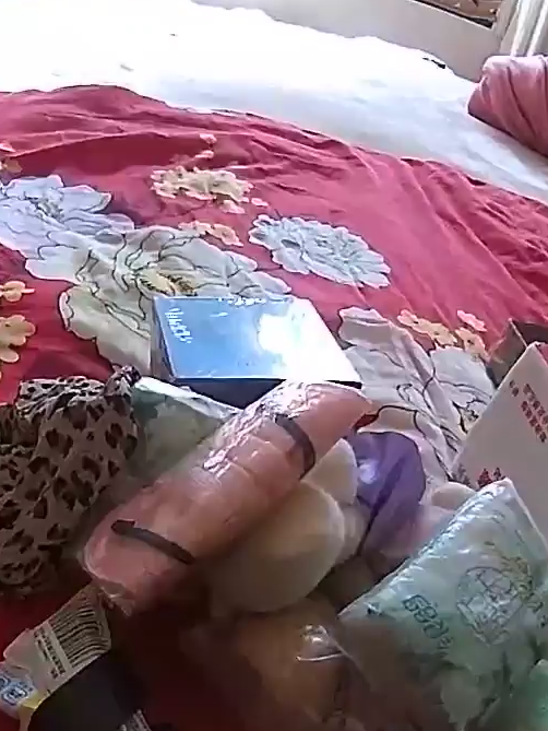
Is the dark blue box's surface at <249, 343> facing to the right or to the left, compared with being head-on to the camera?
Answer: right
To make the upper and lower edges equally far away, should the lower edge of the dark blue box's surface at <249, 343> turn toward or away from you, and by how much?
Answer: turn it away from me by 61°
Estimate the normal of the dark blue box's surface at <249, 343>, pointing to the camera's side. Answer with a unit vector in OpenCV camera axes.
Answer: x=0.15, y=-0.85, z=-0.51
